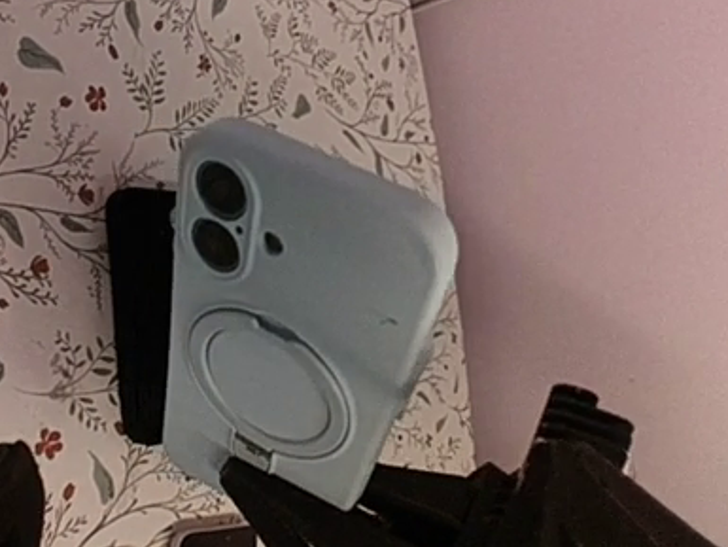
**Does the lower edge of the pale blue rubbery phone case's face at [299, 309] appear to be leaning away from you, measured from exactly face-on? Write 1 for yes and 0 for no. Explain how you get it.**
Normal (right, down, forward): [-0.39, 0.48, -0.79]
Result: 1

